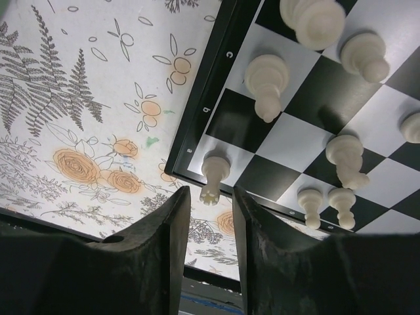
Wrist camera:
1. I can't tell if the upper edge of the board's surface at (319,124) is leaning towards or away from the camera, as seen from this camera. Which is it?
towards
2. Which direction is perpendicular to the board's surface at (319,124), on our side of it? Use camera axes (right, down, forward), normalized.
(-0.18, 0.66, -0.73)
